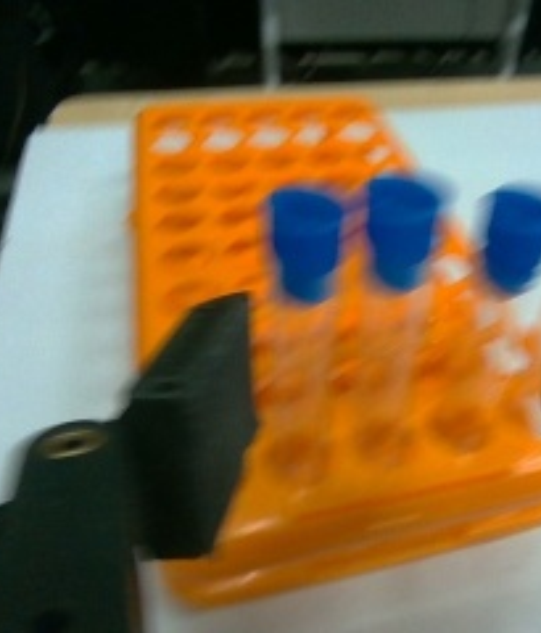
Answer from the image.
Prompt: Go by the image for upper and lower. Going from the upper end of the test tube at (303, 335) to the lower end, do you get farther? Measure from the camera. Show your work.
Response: Ends: lower (298, 483); upper (308, 189)
Axis, upper to lower (right, down, forward): [0.01, 0.77, 0.64]
Result: Yes.

